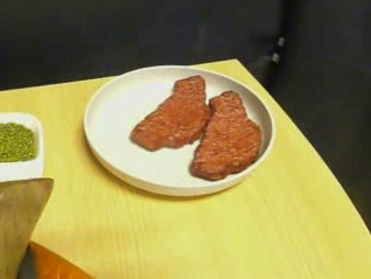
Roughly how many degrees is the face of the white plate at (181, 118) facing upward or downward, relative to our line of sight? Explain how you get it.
Normal (right, down, forward): x=0.01, y=-0.69, z=-0.73
Result: 47 degrees up
